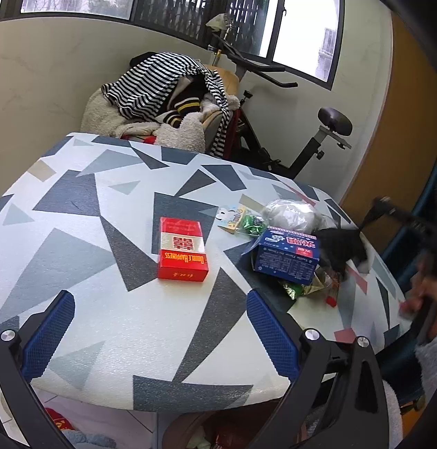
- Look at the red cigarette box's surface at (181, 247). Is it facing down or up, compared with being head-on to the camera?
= up
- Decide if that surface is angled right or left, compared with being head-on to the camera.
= right
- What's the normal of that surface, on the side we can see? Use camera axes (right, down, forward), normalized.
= [0.33, -0.75, -0.57]
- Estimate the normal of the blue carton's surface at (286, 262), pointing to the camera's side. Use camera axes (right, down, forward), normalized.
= [-0.37, 0.33, -0.87]
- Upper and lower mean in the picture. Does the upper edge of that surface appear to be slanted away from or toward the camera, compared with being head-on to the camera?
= toward the camera
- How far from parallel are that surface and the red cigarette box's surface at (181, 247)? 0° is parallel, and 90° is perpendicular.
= 83 deg
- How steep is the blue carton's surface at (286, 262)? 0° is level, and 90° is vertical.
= 83 deg
